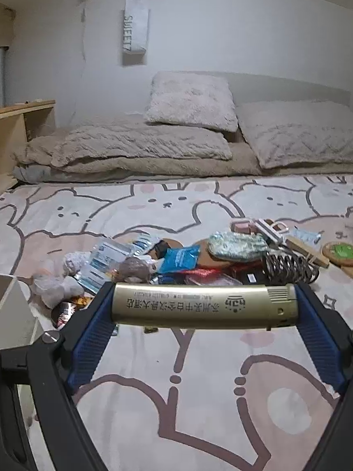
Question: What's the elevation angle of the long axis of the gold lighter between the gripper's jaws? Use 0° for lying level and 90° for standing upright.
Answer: 2 degrees.

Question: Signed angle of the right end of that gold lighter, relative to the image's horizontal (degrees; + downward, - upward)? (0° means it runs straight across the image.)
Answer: 0

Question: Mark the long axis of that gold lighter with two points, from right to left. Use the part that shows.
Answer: [297, 303] and [112, 303]

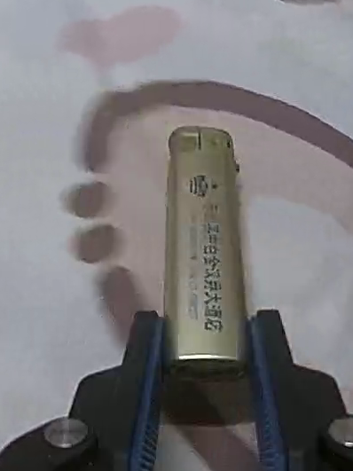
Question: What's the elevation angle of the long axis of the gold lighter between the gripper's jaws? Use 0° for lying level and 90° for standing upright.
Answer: 14 degrees.

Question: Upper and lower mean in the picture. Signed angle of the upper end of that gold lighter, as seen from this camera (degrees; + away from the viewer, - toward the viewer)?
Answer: 39

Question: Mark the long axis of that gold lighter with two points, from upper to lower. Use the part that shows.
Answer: [201, 127] and [205, 375]

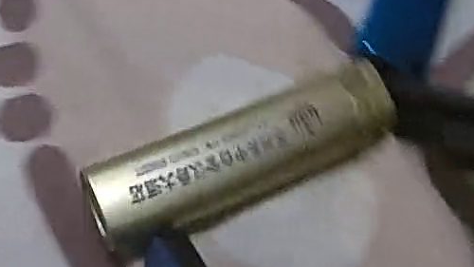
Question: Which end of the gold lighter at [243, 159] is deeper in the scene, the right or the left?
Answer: The right end.

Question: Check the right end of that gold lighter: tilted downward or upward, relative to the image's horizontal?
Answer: Upward.

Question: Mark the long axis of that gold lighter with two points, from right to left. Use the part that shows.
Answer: [389, 93] and [93, 217]

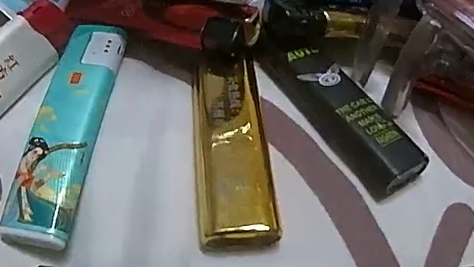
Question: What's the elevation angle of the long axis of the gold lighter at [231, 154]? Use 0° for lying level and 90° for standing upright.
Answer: 0 degrees.

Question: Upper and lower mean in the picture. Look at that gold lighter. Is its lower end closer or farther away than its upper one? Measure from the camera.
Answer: Closer.

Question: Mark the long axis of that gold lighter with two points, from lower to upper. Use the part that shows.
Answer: [242, 249] and [221, 59]

